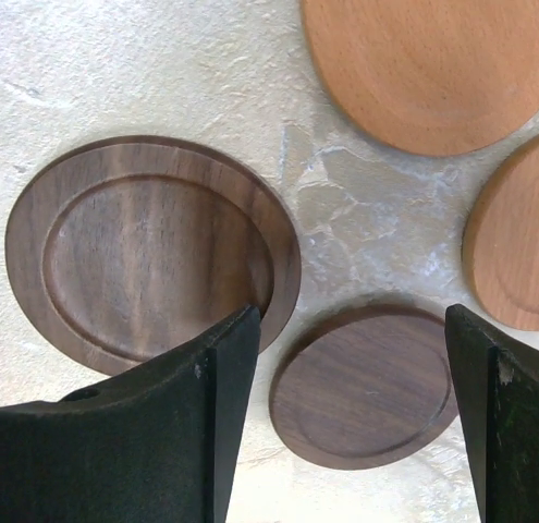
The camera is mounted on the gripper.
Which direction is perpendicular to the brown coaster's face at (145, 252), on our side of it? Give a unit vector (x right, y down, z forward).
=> [0.03, 0.46, -0.89]
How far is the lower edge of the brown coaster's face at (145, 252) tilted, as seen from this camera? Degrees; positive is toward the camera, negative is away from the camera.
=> -27
